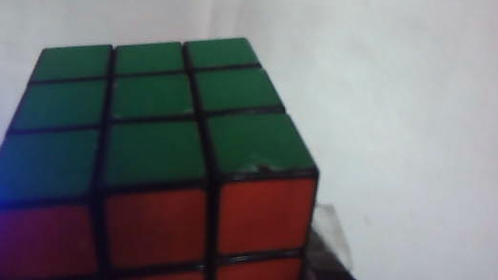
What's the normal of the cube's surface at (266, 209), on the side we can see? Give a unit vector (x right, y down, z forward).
x=0.23, y=0.59, z=-0.77

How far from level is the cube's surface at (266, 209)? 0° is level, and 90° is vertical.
15 deg

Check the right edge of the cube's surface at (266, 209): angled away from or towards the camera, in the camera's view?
away

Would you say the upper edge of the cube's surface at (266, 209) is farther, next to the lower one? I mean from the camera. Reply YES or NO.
NO

